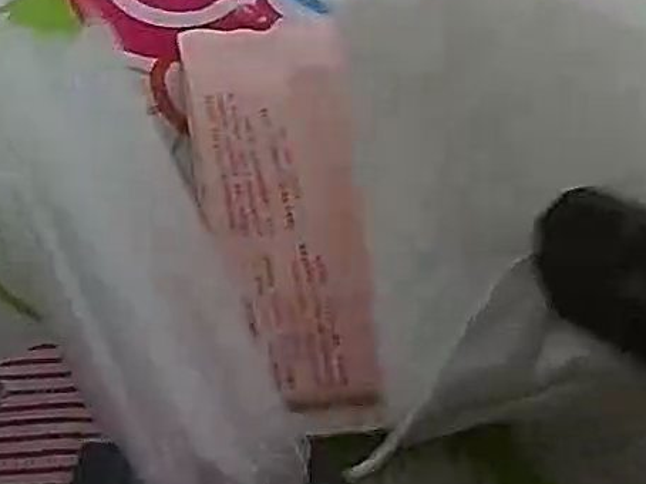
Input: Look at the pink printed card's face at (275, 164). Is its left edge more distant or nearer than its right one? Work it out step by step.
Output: Normal (right, down, forward): x=0.16, y=-0.60, z=-0.79
Result: nearer
